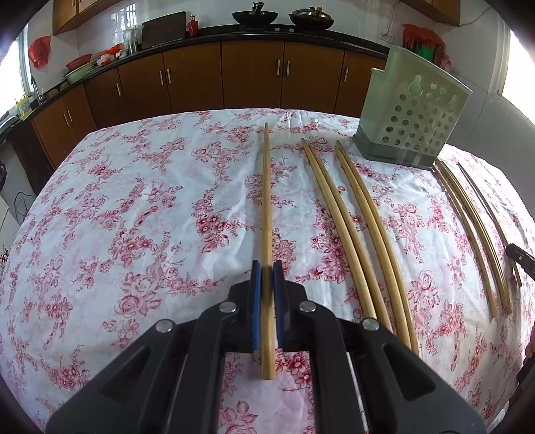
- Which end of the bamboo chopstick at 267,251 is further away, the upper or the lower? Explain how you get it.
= Ends: upper 266,122; lower 268,379
Axis, lower to upper (right, down, forward): x=-0.01, y=-0.77, z=0.64
Result: upper
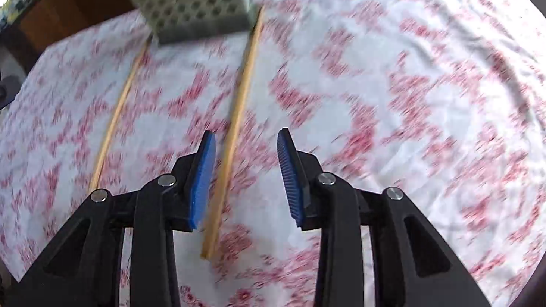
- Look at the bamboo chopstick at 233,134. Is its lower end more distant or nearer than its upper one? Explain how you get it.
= Ends: lower 205,258; upper 261,8
Axis, upper to lower (right, down, forward): x=-0.12, y=0.93, z=-0.36
Result: nearer
